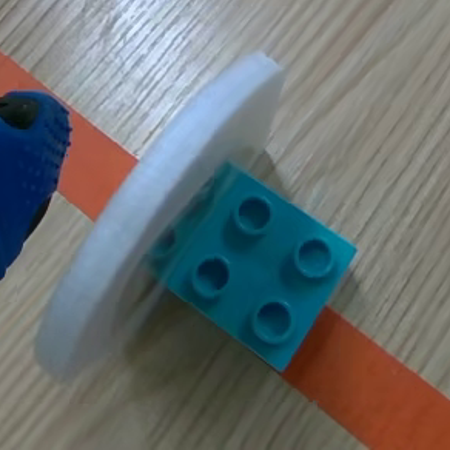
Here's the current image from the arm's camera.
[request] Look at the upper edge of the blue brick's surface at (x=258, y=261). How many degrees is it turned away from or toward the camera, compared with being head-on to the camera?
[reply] Toward by 4 degrees
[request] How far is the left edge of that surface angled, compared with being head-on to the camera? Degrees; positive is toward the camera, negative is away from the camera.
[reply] 5
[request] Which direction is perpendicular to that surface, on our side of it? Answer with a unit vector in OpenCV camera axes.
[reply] [0.03, 0.01, -1.00]
